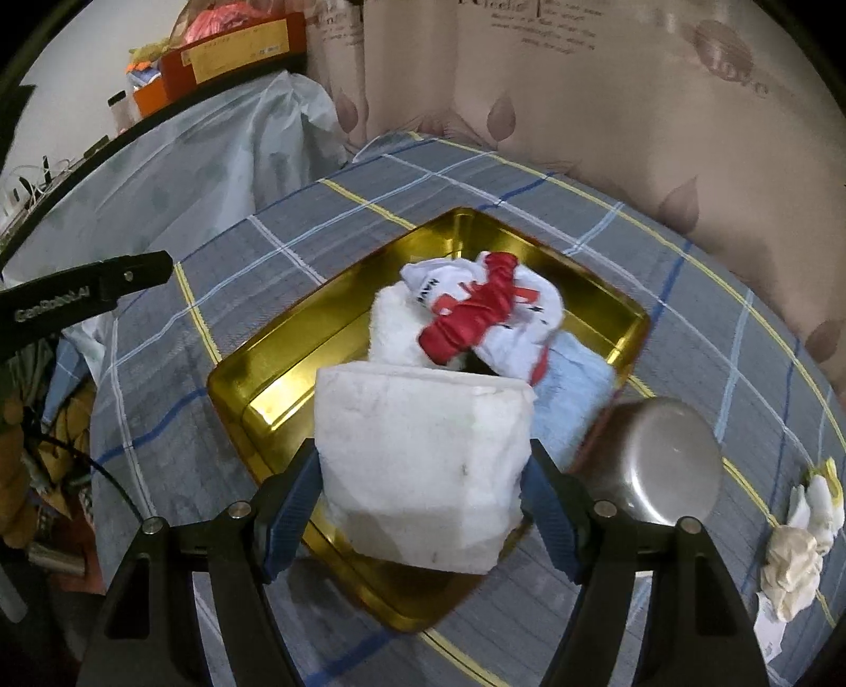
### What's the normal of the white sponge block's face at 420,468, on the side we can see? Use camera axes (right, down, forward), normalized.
x=-0.21, y=0.02, z=-0.98

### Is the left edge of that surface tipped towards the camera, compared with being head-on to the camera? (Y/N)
N

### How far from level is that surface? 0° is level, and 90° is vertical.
38°.

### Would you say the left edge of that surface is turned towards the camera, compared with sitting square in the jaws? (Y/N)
N

